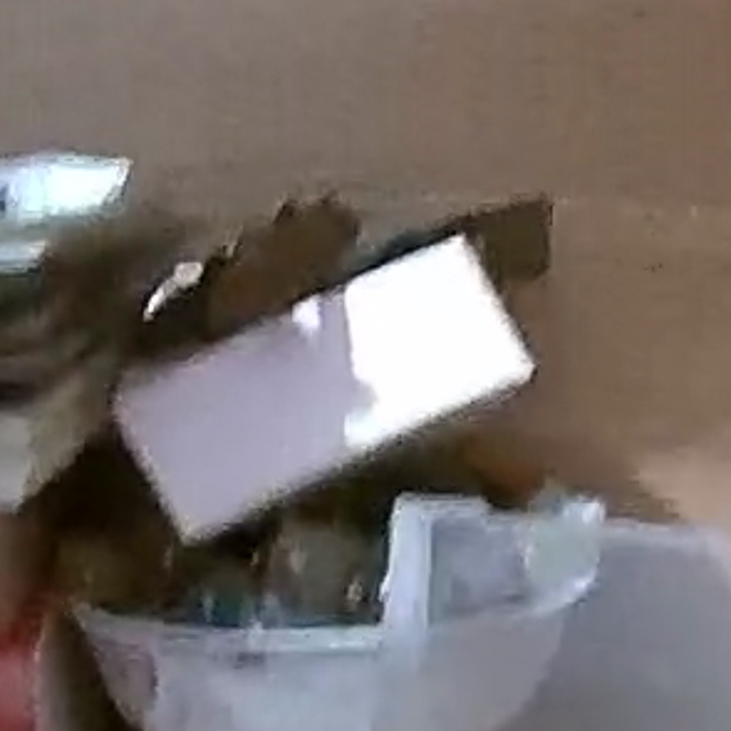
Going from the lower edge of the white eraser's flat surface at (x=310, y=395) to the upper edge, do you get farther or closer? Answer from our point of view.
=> Farther.
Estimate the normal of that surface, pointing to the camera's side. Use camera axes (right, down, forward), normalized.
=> (0.05, -0.16, -0.99)
